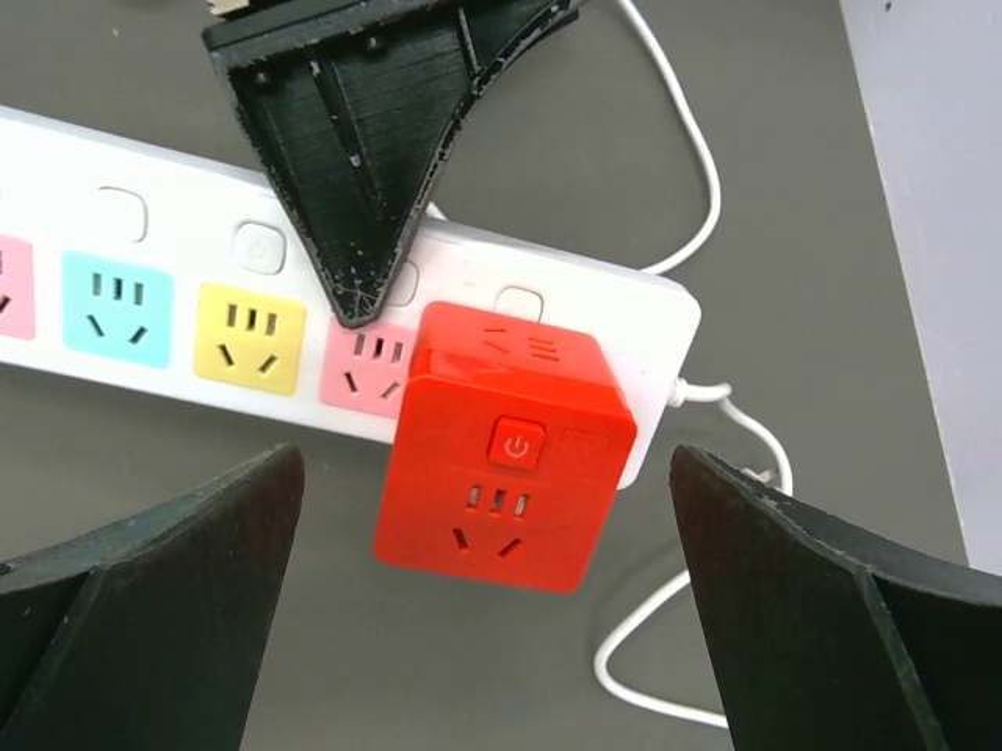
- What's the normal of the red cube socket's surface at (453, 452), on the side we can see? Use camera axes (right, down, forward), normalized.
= x=0.05, y=0.40, z=-0.91
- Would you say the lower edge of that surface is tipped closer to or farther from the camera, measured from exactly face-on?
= Farther.
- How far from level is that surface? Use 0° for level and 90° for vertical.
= 40 deg.
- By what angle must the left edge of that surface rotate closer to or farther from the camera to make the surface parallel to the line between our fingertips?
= Turn it 2 deg farther from the camera.
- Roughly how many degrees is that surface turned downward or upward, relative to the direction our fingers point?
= 26 deg up.
